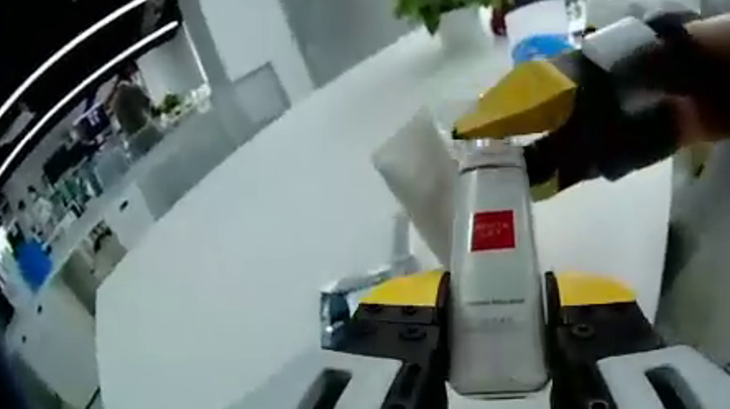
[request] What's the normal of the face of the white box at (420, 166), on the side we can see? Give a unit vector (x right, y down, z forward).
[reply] x=0.62, y=-0.04, z=-0.79
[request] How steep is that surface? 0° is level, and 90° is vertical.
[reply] 81 deg
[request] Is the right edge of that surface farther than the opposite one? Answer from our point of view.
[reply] yes
